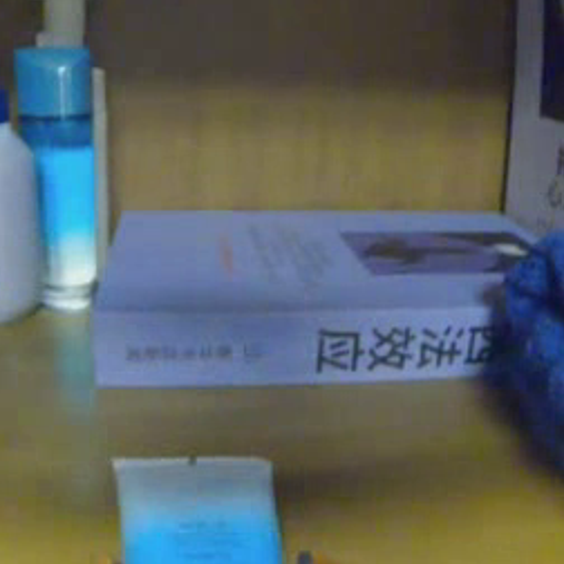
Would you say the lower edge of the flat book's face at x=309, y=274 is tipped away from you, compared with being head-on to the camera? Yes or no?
no
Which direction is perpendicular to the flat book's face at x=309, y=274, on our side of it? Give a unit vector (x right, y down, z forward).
(0.05, -0.93, -0.36)
